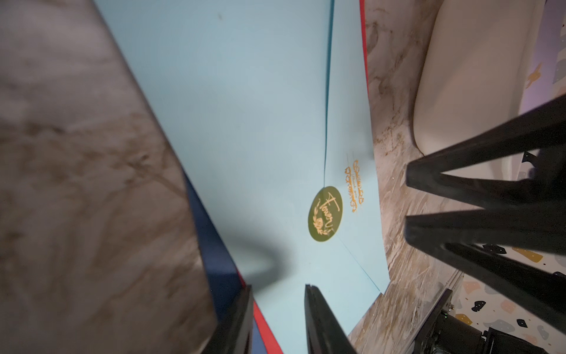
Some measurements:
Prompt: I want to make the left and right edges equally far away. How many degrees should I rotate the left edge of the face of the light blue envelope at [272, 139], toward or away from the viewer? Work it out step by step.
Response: Normal (right, down, forward): x=0.62, y=0.16, z=-0.77
Result: Turn it 35 degrees away from the viewer.

